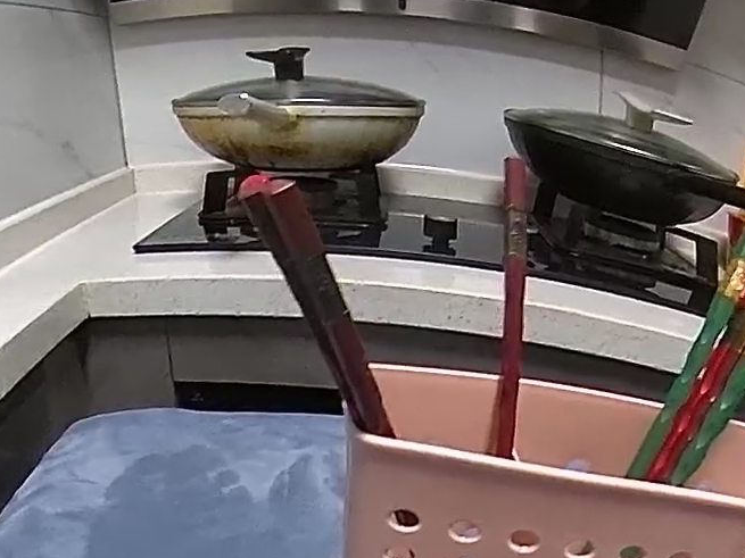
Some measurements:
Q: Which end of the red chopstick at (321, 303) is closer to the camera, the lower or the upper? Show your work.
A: Ends: upper (258, 172); lower (378, 439)
Axis, lower to upper (right, down, forward): x=-0.29, y=-0.84, z=-0.45
Result: upper
